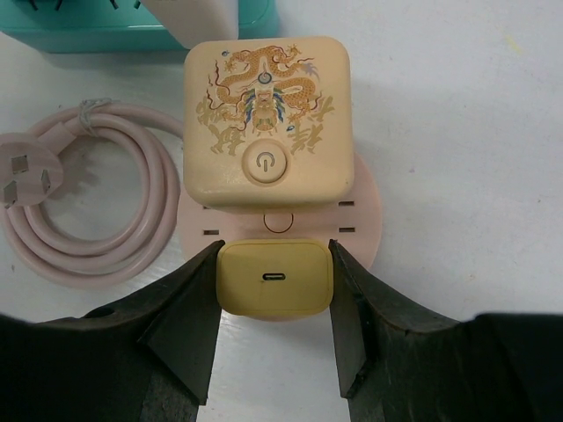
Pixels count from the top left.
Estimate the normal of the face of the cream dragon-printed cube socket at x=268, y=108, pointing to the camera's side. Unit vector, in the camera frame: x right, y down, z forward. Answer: (-0.06, -0.03, -1.00)
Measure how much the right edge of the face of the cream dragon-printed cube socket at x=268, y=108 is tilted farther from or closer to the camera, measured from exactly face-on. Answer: 6° closer to the camera
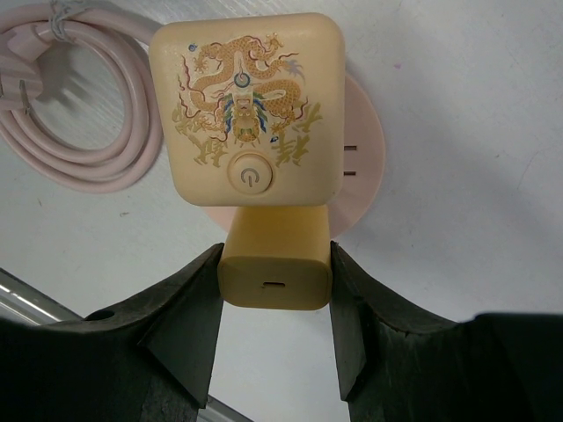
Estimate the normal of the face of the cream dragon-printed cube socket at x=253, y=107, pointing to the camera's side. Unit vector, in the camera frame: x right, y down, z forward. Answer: (-0.13, 0.43, -0.89)
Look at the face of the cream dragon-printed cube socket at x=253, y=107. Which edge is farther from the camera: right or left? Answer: the left edge
